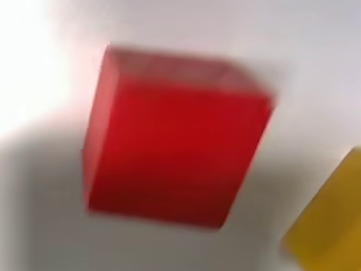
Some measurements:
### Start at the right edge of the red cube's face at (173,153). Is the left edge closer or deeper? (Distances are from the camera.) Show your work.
Normal (right, down, forward): x=0.19, y=0.40, z=-0.89
Result: closer

